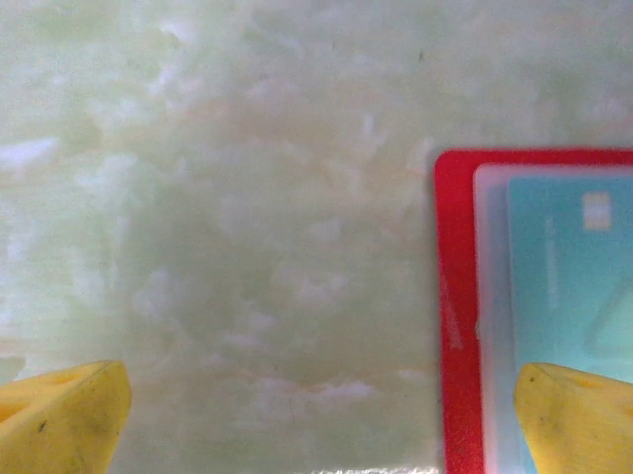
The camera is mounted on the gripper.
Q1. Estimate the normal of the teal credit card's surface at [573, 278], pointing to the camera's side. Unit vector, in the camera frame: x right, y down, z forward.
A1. (-0.07, -0.12, -0.99)

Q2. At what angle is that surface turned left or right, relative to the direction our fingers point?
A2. 4 deg left

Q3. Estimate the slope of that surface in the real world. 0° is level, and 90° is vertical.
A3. 5 deg

